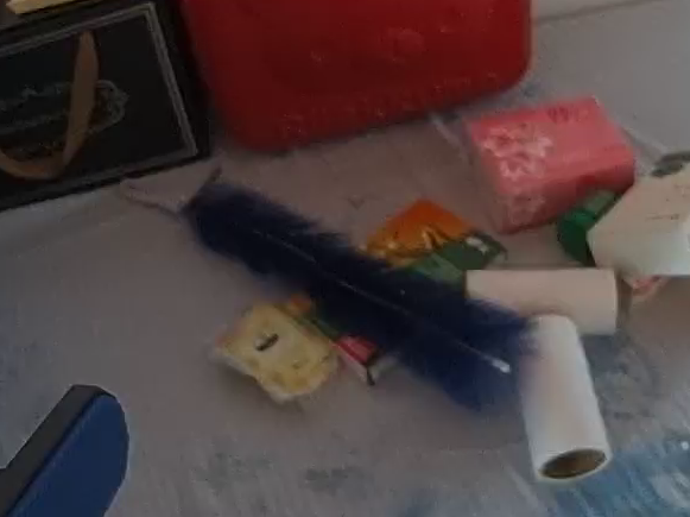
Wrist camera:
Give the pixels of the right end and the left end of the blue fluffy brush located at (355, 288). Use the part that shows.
(520, 380) and (193, 191)

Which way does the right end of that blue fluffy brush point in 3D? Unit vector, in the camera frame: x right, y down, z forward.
x=0.69, y=0.38, z=-0.61

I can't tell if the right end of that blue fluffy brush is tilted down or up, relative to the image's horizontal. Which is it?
down

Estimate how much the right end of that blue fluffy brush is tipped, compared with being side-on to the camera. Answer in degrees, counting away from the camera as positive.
-38

